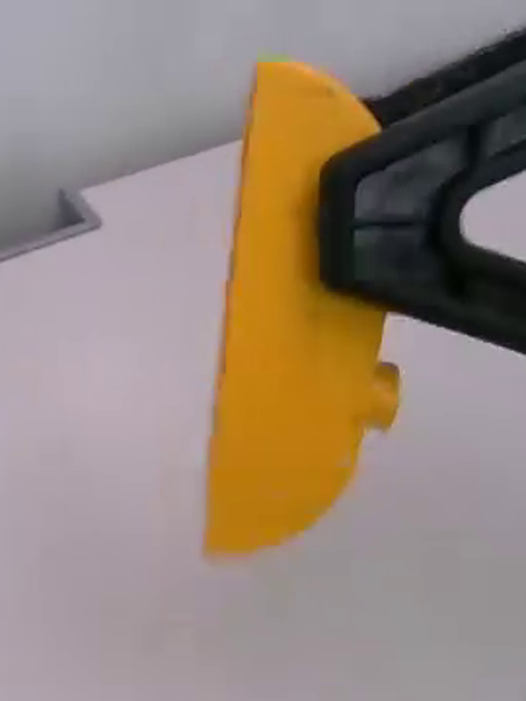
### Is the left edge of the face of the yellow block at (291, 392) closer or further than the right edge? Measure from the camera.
closer

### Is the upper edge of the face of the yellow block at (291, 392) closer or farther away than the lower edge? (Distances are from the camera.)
closer

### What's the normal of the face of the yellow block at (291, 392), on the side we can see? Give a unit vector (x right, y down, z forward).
x=0.15, y=0.14, z=-0.98

